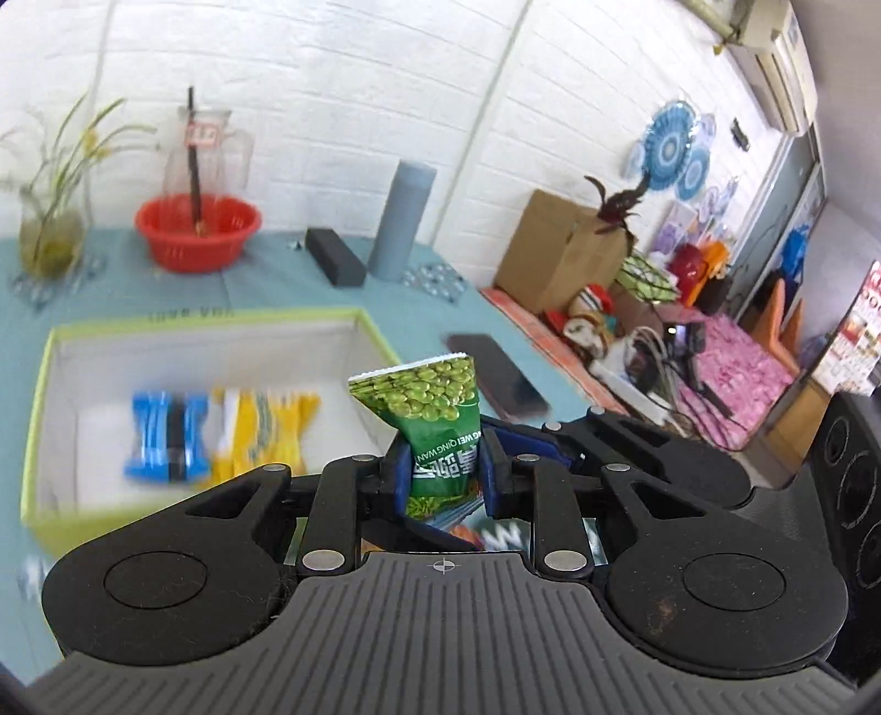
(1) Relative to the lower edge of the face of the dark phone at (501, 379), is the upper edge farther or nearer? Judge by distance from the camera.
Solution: Farther.
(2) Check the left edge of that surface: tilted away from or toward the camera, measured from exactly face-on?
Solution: Toward.
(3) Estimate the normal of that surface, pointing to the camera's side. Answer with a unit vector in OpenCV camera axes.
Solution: [0.31, -0.76, -0.57]
